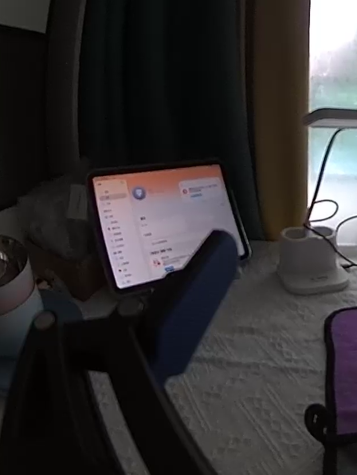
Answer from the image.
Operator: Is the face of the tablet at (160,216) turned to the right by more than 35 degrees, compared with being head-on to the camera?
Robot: No
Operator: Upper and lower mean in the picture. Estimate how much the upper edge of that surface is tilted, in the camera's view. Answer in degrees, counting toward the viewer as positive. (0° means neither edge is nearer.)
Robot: -11
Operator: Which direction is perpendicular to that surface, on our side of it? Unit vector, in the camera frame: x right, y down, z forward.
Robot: [0.34, -0.14, -0.93]
